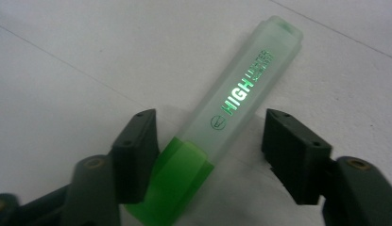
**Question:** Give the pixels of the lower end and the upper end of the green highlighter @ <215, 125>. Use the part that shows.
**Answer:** <143, 223> and <288, 23>

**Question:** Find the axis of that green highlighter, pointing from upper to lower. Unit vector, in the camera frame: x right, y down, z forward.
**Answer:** [-0.59, 0.79, -0.15]

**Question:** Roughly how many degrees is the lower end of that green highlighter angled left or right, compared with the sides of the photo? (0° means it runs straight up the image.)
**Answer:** left by 36°

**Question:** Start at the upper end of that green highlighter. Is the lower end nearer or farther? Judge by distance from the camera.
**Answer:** nearer

